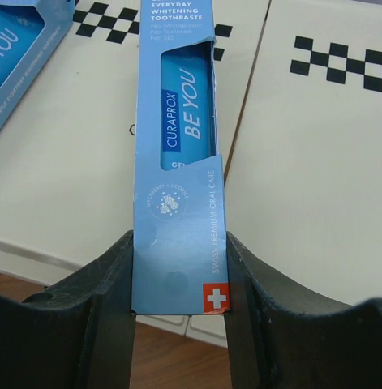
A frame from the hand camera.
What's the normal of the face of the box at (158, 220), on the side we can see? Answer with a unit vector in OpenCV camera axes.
[0.00, -0.34, -0.94]

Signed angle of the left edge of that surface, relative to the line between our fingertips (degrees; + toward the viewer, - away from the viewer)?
-1

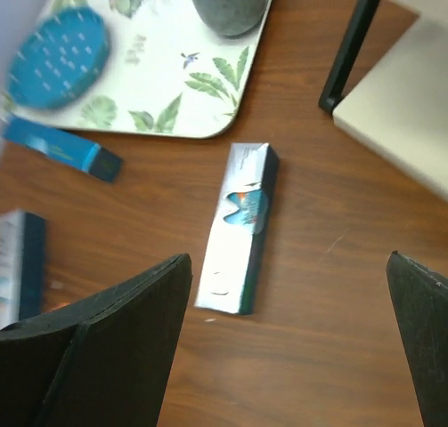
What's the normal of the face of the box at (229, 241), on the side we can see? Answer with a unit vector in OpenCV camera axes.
[-0.43, -0.29, -0.86]

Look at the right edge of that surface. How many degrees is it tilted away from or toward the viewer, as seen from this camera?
toward the viewer by 25 degrees

